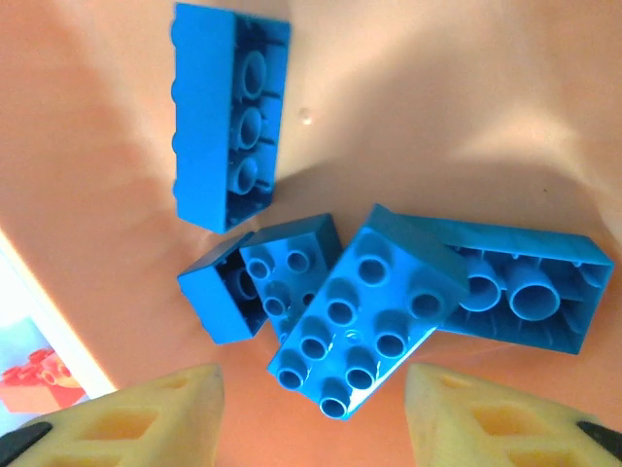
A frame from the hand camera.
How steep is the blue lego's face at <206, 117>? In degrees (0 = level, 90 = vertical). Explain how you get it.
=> Normal (right, down, forward): (-0.31, 0.36, -0.88)
Up: (-0.29, 0.38, -0.88)
Result: 1°
